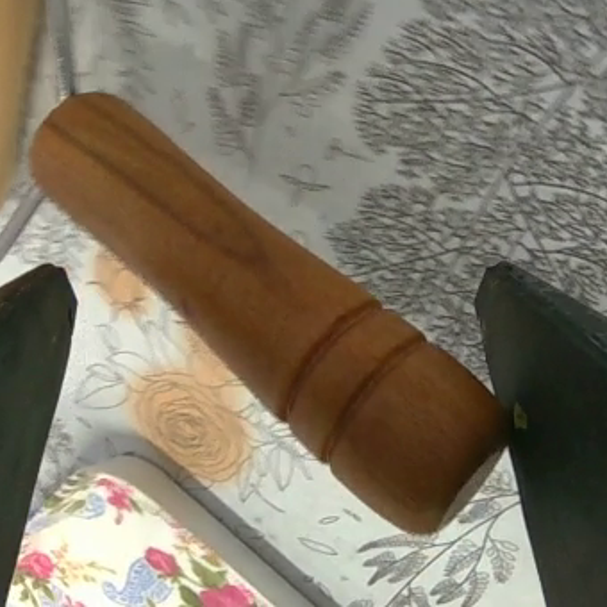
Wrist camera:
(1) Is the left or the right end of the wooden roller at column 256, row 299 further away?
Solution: The left end
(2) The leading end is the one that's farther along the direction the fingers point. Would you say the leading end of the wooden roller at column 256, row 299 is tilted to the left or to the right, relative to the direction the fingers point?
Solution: Left
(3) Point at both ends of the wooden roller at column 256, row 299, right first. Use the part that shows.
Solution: column 471, row 494 and column 51, row 113
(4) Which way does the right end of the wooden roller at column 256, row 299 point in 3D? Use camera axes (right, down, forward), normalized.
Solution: x=0.71, y=0.62, z=-0.34
